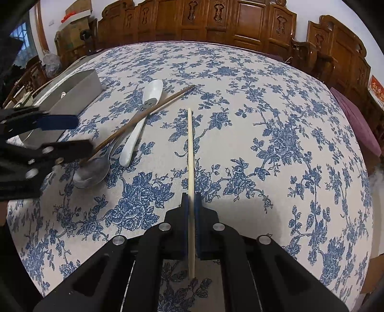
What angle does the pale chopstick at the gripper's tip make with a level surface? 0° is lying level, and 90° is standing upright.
2 degrees.
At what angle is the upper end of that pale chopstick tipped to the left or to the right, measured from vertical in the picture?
To the left by 1 degree.
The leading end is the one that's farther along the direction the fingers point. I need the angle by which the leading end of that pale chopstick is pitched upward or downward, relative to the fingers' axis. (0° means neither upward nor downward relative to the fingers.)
Upward by 41 degrees.
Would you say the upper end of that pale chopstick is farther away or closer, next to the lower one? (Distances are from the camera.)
Farther away.
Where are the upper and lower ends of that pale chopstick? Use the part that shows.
[189, 108] and [192, 279]
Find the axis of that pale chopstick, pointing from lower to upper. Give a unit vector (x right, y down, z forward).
x=-0.02, y=-0.81, z=0.59
